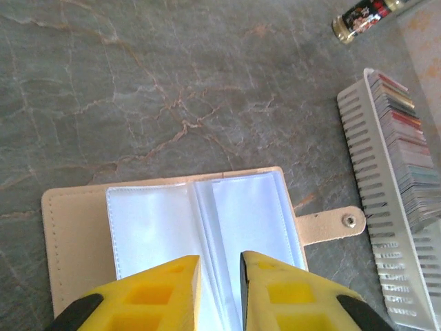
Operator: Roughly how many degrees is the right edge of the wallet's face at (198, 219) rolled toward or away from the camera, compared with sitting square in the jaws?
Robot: Away by 33 degrees
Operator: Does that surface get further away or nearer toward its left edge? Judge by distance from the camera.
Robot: Nearer
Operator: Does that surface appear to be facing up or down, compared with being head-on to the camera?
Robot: Up
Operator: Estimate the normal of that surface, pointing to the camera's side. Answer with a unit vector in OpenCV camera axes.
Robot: [0.53, -0.29, -0.79]
